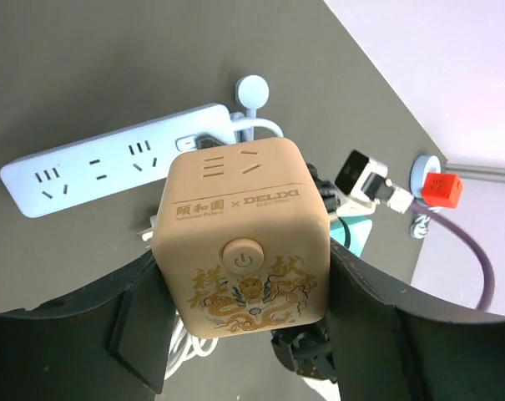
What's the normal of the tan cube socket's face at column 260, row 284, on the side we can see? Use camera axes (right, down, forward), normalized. x=0.07, y=0.50, z=-0.86
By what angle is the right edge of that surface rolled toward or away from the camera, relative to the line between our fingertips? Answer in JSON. {"direction": "away", "degrees": 4}
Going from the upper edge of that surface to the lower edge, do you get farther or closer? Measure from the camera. farther
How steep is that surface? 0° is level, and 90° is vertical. 40 deg
